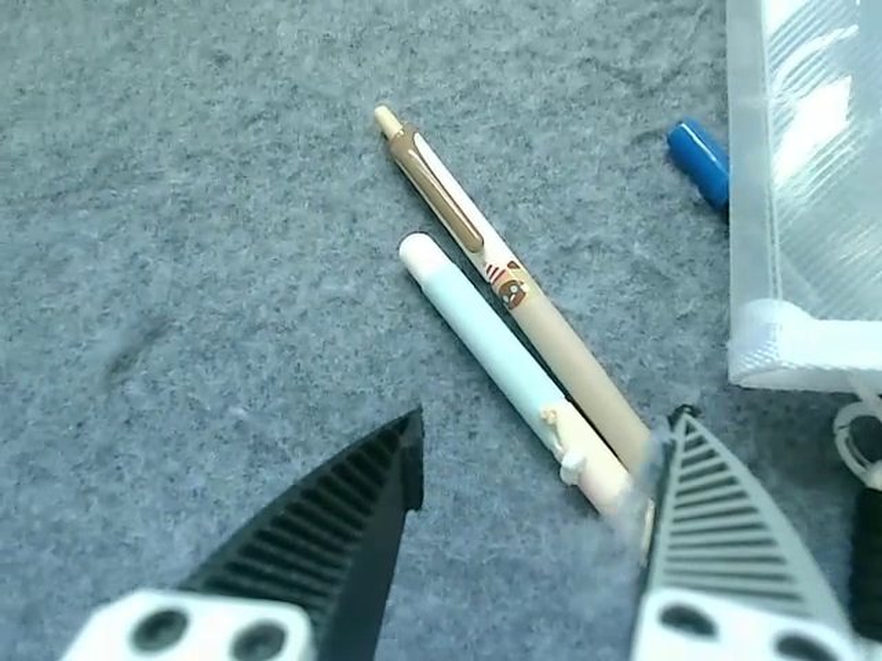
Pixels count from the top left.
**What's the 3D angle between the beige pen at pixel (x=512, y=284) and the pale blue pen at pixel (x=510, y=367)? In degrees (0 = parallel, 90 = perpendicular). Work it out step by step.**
Ends: upper (x=378, y=106); lower (x=648, y=463)
Axis, lower to upper (right, down, forward): (-0.56, -0.79, 0.24)
Other ends: upper (x=405, y=238); lower (x=624, y=506)
Other axis, lower to upper: (-0.59, -0.75, 0.31)
Result: 5°

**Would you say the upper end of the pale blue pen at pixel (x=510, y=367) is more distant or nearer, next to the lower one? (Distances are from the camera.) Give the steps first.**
Ends: upper (x=405, y=238); lower (x=624, y=506)
Axis, lower to upper (right, down, forward): (-0.59, -0.75, 0.31)
Result: More distant

